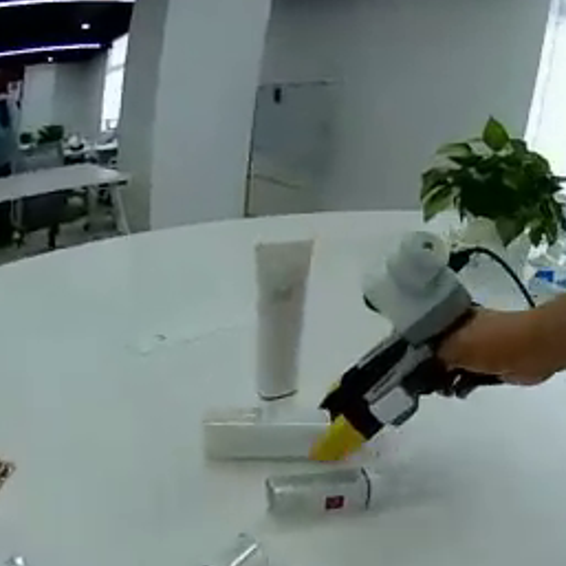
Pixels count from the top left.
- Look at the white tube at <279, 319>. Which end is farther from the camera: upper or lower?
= the lower end
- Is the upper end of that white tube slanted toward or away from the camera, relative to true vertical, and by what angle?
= 6 degrees away from the camera
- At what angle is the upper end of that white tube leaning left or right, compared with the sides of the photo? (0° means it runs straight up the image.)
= 3 degrees right
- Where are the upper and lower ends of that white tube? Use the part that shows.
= <284, 239> and <276, 400>
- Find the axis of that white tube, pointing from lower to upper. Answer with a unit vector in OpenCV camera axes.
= (0.05, -0.97, -0.23)
